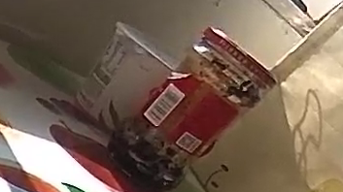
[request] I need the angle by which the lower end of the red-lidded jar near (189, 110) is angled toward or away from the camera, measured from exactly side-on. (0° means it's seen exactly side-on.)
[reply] Away from the camera by 7°
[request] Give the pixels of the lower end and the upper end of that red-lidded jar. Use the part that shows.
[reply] (135, 174) and (244, 49)
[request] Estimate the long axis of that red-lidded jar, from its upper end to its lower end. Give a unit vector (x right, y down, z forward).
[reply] x=-0.61, y=0.78, z=0.12
